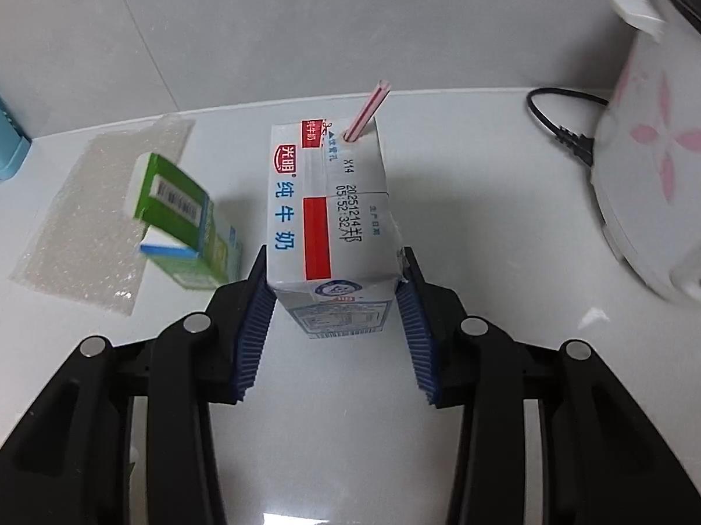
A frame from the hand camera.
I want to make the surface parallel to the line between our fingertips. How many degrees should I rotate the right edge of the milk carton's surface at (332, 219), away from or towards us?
turn it away from us by 5°
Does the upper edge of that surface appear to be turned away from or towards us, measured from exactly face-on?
away
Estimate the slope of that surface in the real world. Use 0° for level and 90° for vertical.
3°
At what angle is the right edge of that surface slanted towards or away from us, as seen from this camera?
towards by 6°
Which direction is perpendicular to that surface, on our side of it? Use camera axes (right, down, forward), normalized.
[-0.05, -0.34, -0.94]
